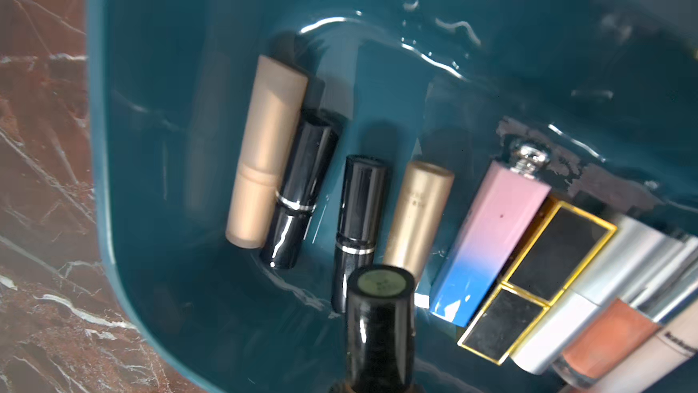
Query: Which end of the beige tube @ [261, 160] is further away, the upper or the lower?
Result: the lower end
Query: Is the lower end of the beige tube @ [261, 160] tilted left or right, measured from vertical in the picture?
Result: left
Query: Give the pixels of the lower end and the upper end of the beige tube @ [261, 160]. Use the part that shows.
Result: [243, 248] and [281, 63]
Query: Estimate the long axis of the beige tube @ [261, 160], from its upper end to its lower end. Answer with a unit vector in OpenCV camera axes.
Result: x=-0.35, y=0.87, z=0.34
